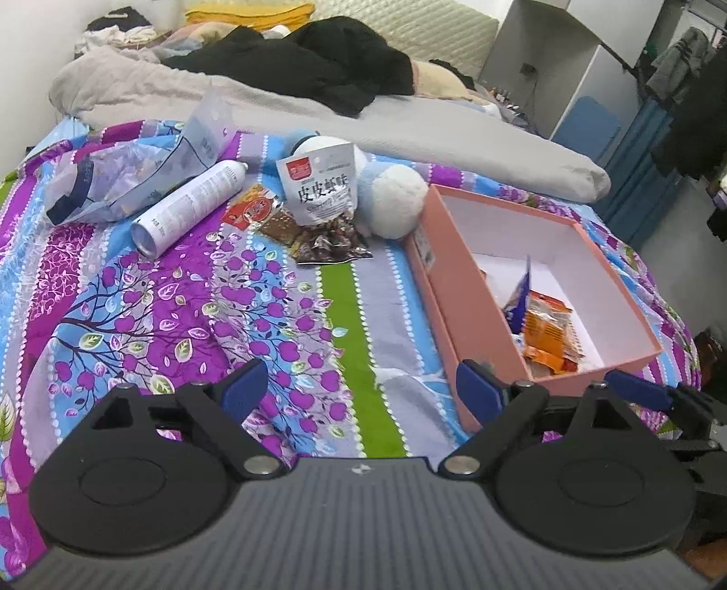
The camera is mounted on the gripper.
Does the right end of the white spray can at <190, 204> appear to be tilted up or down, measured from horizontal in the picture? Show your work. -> Ends: right <246, 163>; left <137, 248>
Result: up
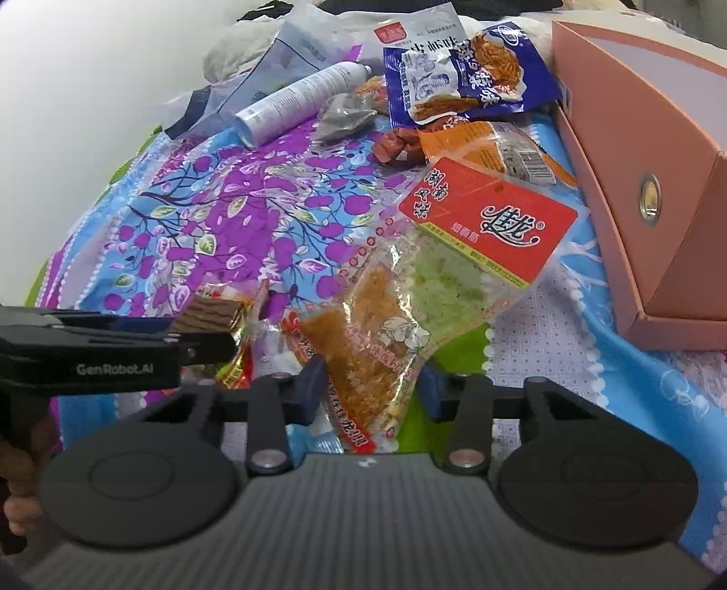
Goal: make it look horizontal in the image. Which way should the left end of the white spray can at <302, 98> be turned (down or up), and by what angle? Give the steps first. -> Ends: left <239, 137>; right <368, 65>
Result: turn it up by 29°
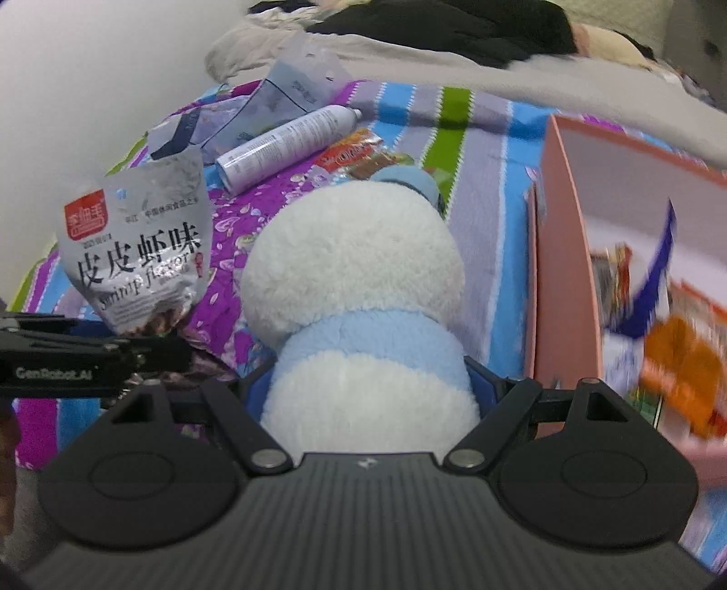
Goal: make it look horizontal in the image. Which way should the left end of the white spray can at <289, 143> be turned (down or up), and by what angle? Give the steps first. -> Ends: left <221, 181>; right <359, 110>
Result: turn it up by 27°
